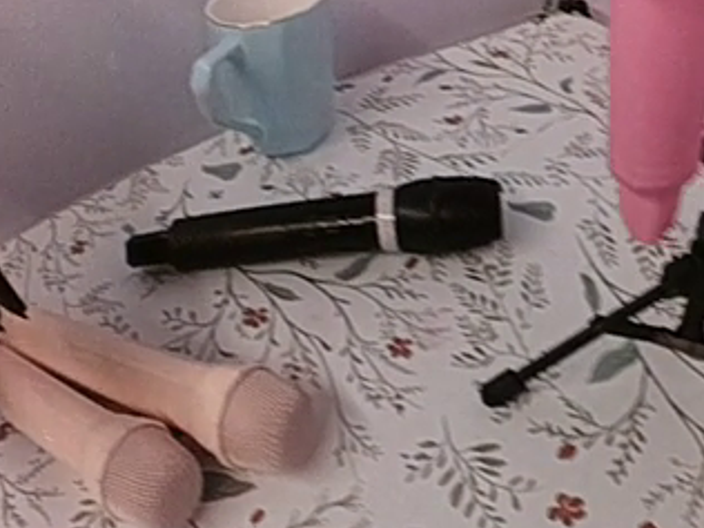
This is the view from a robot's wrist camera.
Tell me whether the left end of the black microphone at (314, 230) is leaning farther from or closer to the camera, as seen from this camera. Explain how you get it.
Ends: left (127, 255); right (501, 212)
Axis, right to left (right, down, forward): (-0.97, 0.09, 0.23)
Result: Farther.
